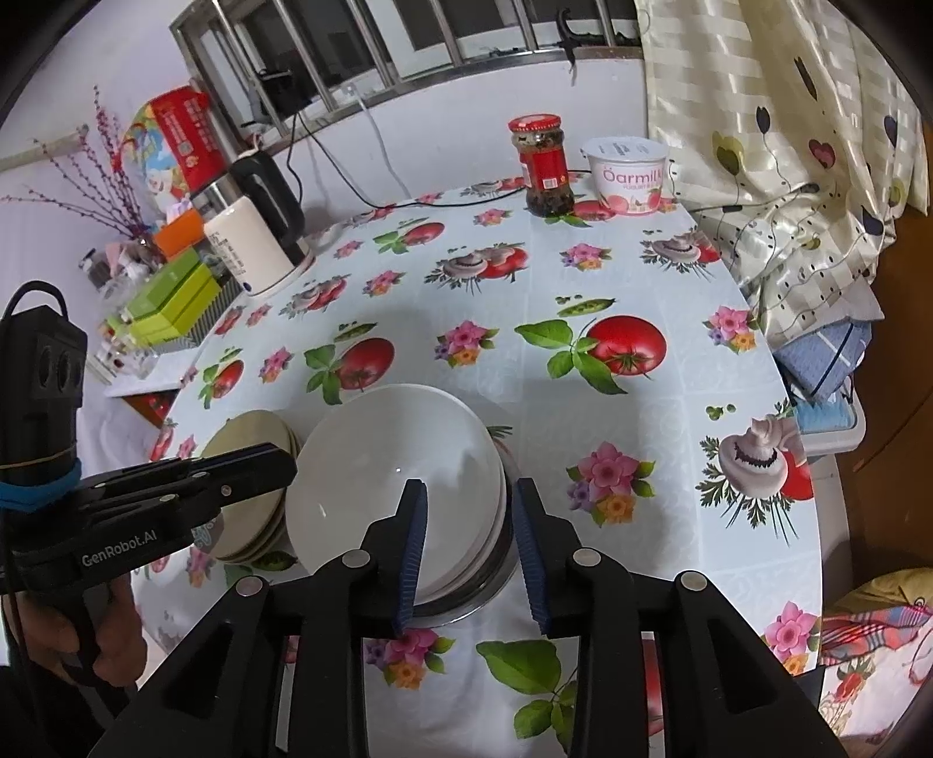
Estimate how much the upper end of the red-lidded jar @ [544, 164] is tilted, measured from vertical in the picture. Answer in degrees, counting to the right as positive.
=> -12
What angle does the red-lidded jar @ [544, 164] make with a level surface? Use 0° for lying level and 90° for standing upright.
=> 89 degrees
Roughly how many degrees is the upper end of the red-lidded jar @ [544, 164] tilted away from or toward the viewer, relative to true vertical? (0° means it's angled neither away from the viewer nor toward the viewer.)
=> 1 degree toward the viewer
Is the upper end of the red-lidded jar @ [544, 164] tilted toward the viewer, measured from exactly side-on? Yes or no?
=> Yes
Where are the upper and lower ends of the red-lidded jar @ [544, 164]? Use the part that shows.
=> [532, 114] and [554, 216]
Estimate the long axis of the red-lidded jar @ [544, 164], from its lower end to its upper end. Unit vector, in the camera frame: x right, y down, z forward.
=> [-0.28, -0.60, -0.75]
